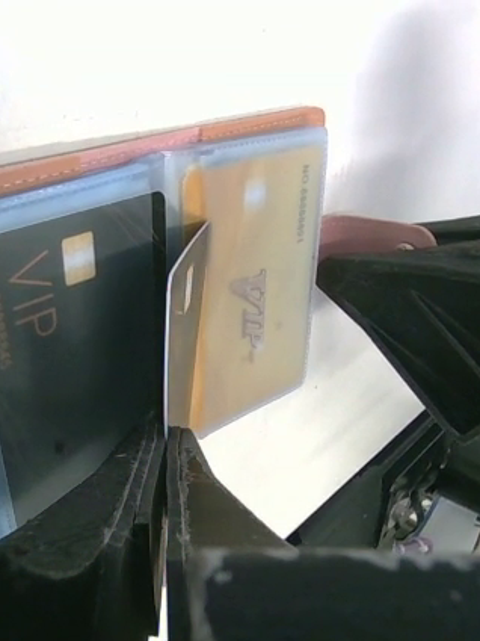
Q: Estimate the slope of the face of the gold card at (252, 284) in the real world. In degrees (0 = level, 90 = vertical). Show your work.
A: Normal (right, down, forward): (0.74, 0.29, -0.61)
Up: (0.76, 0.32, -0.56)
Result: 4°.
